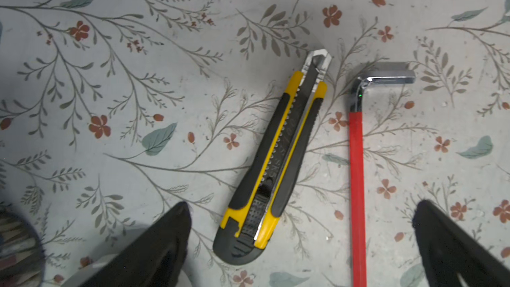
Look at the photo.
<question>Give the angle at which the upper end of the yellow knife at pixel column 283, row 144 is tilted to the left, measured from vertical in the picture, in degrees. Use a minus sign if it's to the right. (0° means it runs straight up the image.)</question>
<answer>-22</answer>
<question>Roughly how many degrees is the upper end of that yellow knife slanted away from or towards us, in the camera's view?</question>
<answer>towards by 14 deg</answer>
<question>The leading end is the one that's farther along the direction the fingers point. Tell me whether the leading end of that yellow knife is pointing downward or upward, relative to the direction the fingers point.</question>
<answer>up</answer>
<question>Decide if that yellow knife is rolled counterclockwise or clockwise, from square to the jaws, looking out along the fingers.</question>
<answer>CW</answer>
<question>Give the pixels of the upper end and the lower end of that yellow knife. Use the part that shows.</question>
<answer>column 322, row 48 and column 233, row 266</answer>
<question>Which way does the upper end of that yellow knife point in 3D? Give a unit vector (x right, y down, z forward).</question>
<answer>[0.38, -0.89, -0.24]</answer>
